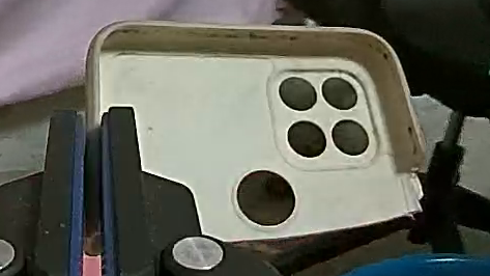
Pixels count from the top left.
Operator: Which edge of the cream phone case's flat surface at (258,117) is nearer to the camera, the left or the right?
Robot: The left edge
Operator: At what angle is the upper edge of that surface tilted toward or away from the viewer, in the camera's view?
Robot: 26 degrees away from the viewer
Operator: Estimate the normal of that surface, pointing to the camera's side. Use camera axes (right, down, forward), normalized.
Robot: (0.29, -0.39, -0.87)
